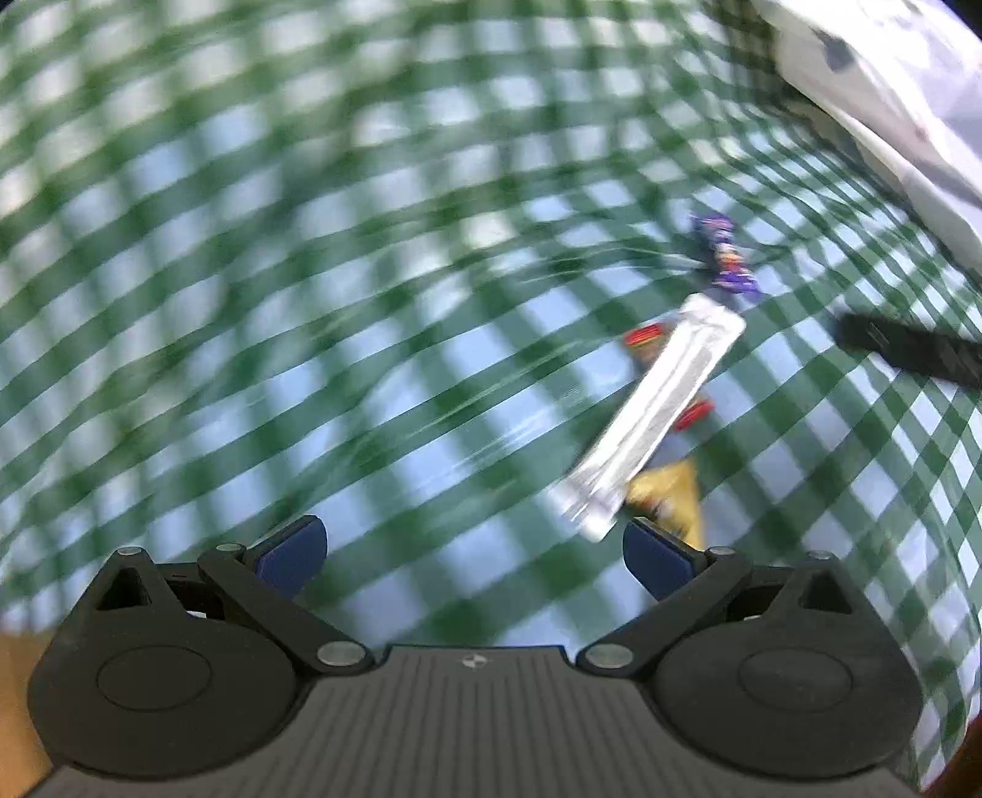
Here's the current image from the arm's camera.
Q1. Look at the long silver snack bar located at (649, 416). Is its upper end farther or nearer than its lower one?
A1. farther

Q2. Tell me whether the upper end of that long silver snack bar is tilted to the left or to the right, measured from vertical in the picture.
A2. to the right

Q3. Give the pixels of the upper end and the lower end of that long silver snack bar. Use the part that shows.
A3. (722, 304) and (568, 524)

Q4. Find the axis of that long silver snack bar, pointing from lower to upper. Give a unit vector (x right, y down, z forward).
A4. [0.63, -0.76, 0.14]

